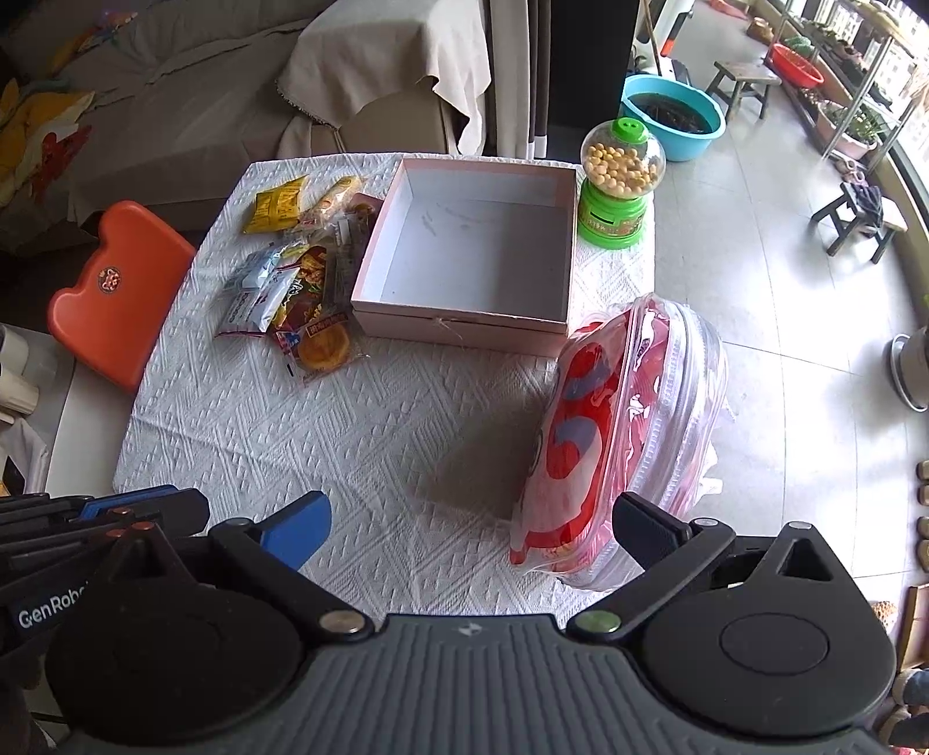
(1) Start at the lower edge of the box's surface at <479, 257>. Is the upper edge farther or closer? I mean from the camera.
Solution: farther
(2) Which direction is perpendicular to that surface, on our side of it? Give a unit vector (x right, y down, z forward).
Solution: [-0.09, -0.32, -0.94]
